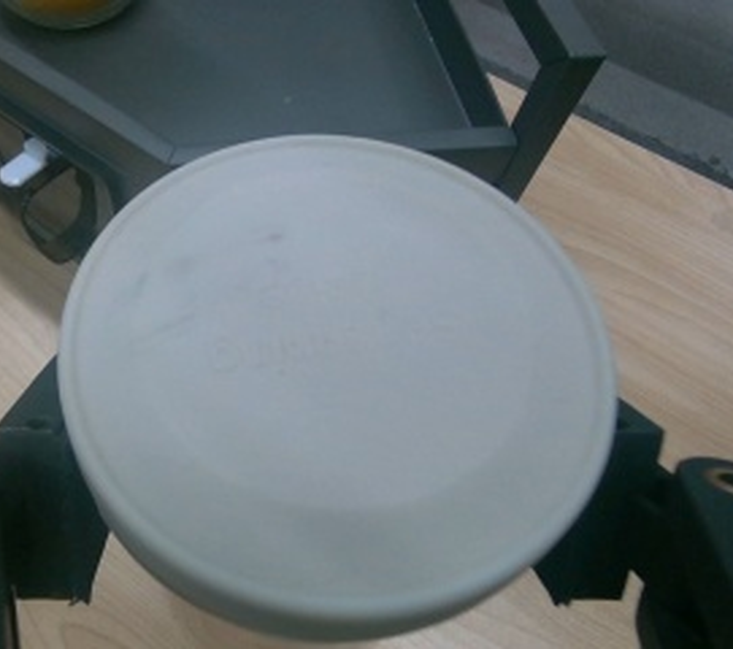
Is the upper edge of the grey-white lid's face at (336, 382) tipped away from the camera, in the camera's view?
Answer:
yes
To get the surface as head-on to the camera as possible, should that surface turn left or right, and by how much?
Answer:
turn it 8° left
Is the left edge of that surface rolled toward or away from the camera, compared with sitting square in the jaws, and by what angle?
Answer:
0°
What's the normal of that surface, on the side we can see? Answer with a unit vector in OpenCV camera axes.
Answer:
[0.17, -0.51, -0.84]
